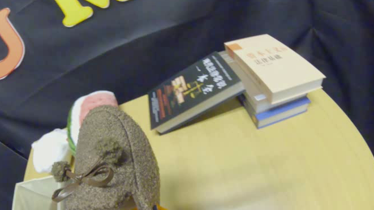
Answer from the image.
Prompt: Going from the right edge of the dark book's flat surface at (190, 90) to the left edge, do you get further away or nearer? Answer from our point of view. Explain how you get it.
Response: Normal (right, down, forward): [-0.52, -0.51, -0.69]
Result: further away

